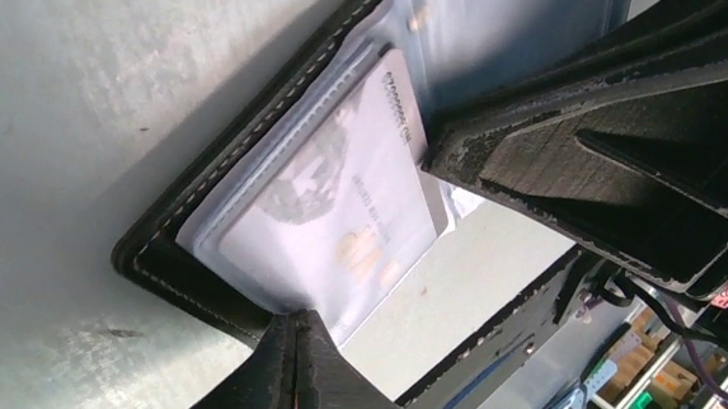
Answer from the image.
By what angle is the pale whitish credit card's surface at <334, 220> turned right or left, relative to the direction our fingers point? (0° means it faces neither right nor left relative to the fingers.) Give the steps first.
Normal (right, down, forward): [0.70, 0.47, -0.53]
Fingers: [-0.08, -0.71, 0.70]
Result: right by 40 degrees

